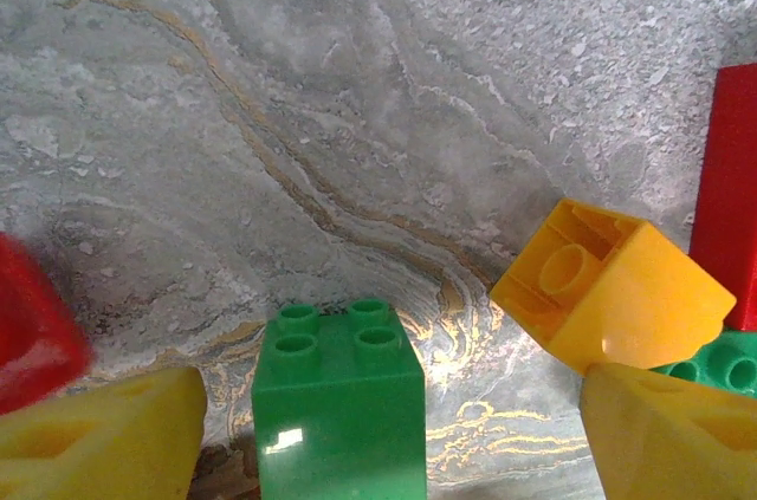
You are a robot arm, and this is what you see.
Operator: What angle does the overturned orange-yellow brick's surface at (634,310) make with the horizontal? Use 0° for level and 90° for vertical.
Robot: 4 degrees.
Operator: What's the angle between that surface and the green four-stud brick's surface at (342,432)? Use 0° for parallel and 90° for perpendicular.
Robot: 2 degrees.
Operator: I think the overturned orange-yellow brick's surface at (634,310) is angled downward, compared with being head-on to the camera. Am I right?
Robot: Yes.
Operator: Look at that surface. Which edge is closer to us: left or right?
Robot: The left edge.
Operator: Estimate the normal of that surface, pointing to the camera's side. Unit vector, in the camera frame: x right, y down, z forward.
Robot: (0.09, 0.21, -0.97)
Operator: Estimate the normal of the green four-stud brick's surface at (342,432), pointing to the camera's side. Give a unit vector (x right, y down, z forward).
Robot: (0.13, 0.21, -0.97)
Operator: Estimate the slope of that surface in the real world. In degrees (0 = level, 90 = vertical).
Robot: 2 degrees.
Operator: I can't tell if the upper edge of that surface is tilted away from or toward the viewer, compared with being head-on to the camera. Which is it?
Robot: Toward the viewer.
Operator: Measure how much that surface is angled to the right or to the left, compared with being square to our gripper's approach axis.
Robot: 9 degrees to the right.
